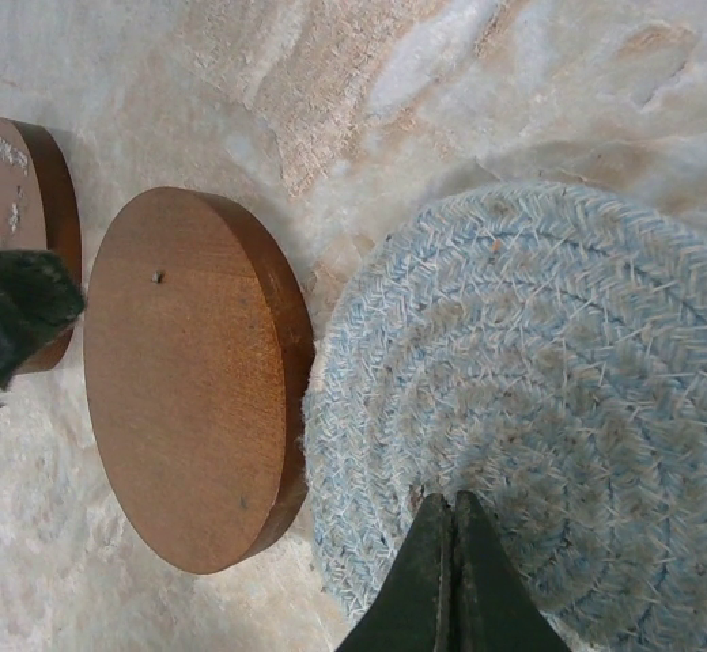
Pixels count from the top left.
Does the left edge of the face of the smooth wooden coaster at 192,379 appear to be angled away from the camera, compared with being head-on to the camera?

yes

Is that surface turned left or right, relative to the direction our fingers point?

left

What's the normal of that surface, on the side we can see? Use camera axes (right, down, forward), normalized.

x=-0.71, y=0.06, z=-0.70

